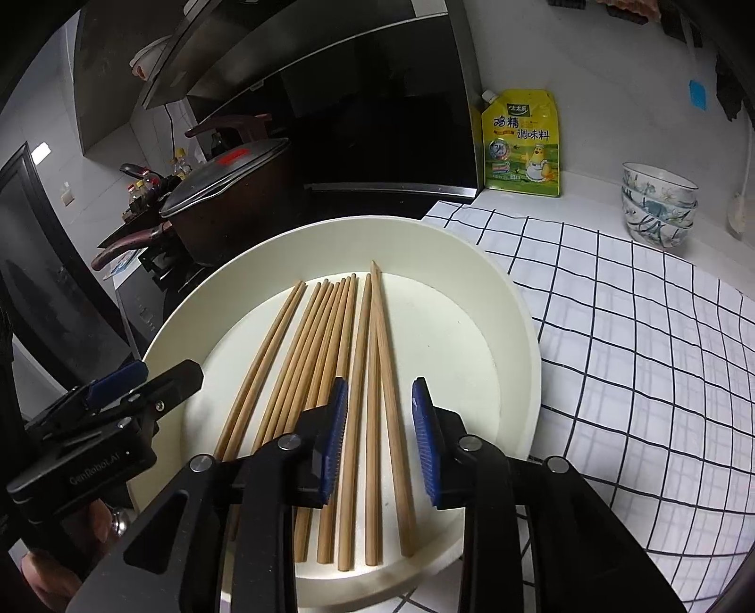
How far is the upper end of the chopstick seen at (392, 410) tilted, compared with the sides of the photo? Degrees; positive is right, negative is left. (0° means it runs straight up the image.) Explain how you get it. Ends: upper (373, 261); lower (411, 556)
Result: -7
